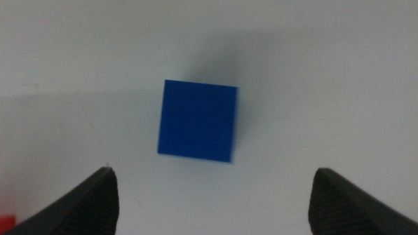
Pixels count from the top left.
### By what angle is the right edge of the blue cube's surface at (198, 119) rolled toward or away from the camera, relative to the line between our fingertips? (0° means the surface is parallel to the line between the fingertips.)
toward by 7 degrees

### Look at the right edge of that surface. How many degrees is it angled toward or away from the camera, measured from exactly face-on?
toward by 6 degrees

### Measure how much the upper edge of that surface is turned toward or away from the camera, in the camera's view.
away by 2 degrees

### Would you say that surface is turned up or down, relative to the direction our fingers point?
up

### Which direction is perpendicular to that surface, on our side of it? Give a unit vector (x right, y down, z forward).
x=-0.07, y=-0.05, z=-1.00

